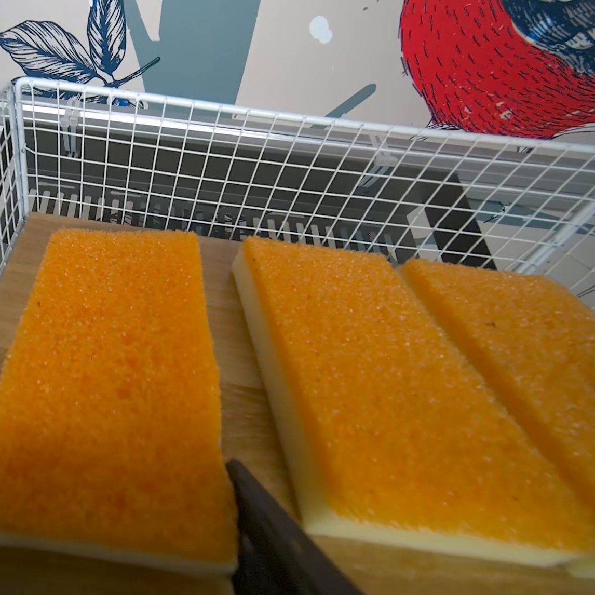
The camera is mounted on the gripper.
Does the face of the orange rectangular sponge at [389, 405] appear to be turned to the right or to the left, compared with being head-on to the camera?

right

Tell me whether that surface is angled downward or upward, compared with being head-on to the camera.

up

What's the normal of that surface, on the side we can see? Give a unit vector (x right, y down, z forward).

x=0.39, y=-0.71, z=-0.59

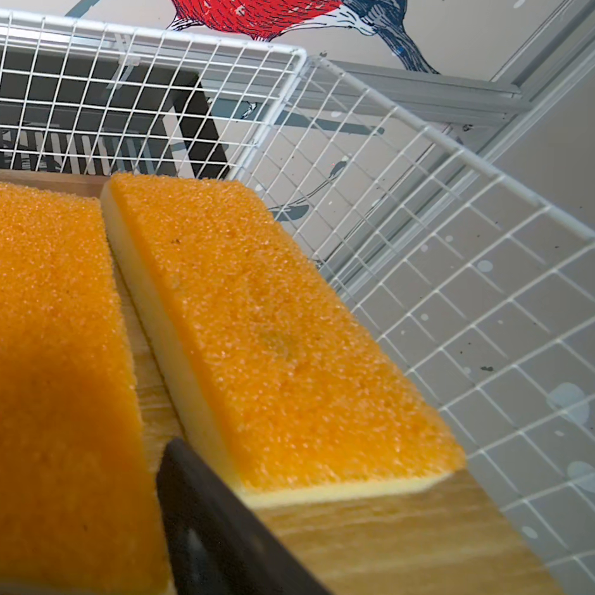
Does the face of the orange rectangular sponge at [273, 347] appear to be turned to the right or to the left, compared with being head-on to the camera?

right

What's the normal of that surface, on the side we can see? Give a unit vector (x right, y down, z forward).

x=0.55, y=-0.63, z=-0.55

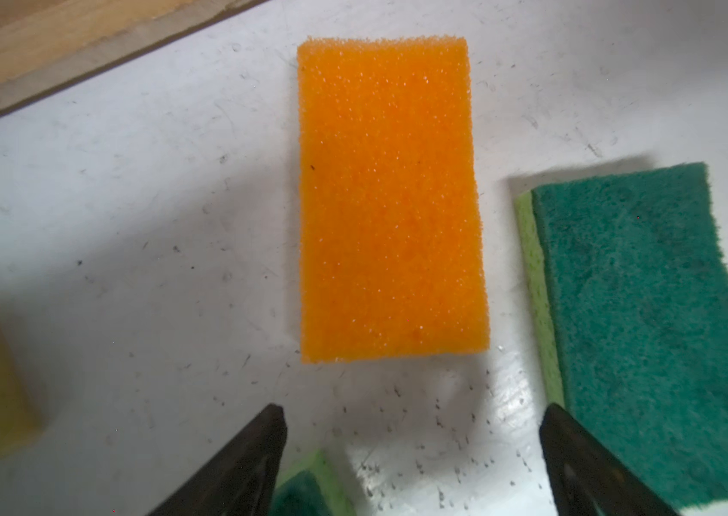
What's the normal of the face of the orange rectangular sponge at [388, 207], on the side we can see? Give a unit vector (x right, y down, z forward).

x=-0.10, y=-0.09, z=-0.99

